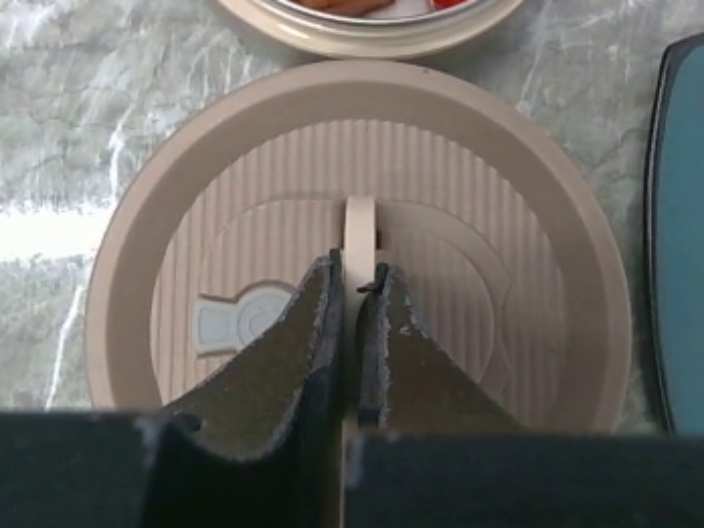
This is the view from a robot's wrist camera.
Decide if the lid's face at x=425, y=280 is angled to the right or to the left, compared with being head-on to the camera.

Right.

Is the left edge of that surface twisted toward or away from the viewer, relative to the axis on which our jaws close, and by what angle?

8 degrees toward.

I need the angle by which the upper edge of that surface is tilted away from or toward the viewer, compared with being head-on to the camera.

2 degrees away.

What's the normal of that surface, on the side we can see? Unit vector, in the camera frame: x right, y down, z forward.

[0.07, -0.05, -1.00]

